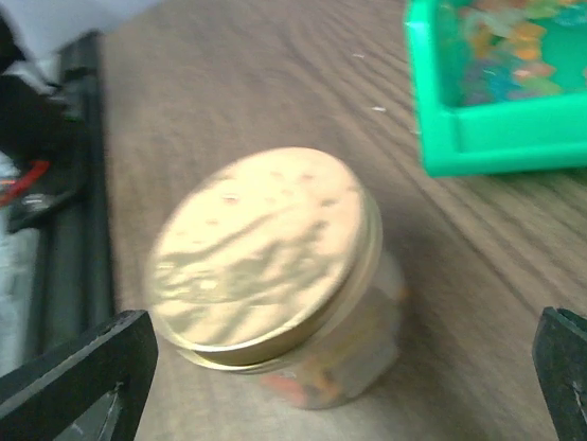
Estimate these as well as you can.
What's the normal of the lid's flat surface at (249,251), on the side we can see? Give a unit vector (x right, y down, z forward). [-0.44, -0.55, -0.71]
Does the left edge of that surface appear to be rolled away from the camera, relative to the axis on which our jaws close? Yes.
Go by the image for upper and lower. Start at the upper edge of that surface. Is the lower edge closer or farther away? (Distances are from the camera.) Closer.
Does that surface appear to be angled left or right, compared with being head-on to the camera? Left.
